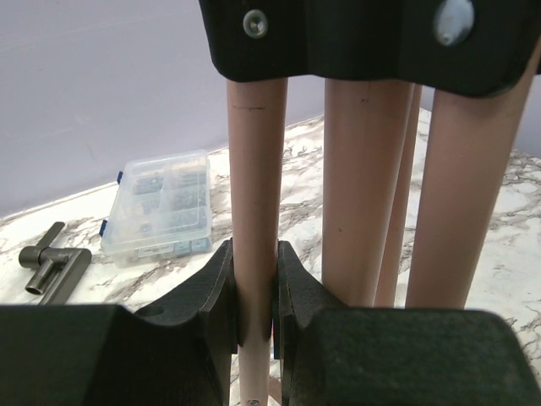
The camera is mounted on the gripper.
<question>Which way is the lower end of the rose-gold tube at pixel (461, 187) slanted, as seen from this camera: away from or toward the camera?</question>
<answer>away</answer>
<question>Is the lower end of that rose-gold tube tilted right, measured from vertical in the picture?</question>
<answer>no</answer>
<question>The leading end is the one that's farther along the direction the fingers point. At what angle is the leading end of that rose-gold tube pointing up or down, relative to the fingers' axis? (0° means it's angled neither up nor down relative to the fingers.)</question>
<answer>up by 69 degrees</answer>
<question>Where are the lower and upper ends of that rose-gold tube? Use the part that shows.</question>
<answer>(431, 314) and (495, 44)</answer>
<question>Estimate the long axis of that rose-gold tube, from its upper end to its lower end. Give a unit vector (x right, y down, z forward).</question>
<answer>[0.06, 0.88, 0.47]</answer>
